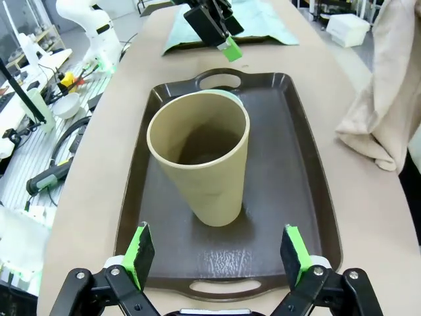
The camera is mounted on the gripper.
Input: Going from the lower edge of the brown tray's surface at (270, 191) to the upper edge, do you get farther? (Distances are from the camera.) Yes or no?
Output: Yes.
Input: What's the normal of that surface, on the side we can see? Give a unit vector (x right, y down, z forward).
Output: x=-0.14, y=-0.58, z=-0.80
